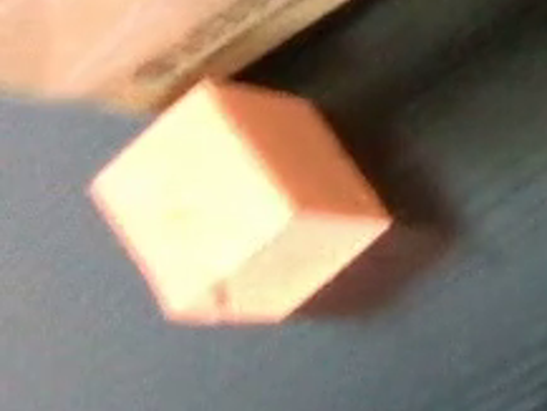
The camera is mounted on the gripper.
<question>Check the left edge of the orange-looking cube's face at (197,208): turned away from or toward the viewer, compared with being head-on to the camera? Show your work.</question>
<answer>Normal (right, down, forward): [-0.58, -0.05, -0.81]
Result: Away from the viewer</answer>
